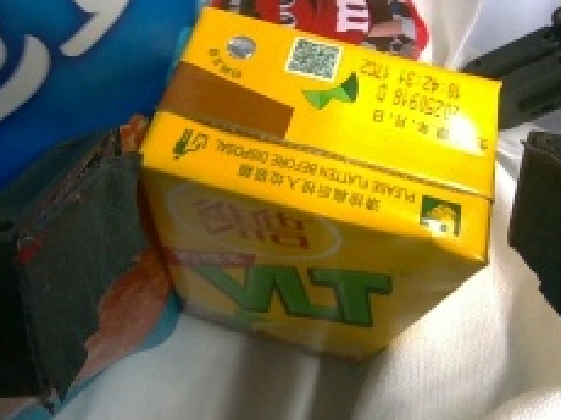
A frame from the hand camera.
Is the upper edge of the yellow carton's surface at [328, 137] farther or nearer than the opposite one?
farther

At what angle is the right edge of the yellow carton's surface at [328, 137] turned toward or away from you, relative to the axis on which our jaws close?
3 deg away from me

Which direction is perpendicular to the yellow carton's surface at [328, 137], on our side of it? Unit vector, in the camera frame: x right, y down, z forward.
(0.06, -0.33, -0.94)

